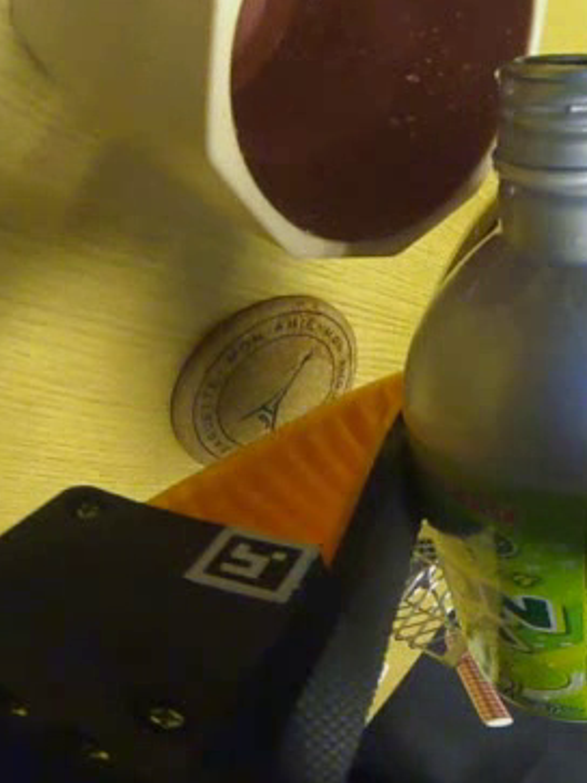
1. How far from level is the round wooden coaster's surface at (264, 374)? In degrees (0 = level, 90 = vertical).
2°
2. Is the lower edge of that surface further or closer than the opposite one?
further
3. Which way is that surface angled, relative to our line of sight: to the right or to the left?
to the right
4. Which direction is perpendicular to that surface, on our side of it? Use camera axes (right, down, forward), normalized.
[0.67, 0.46, -0.59]
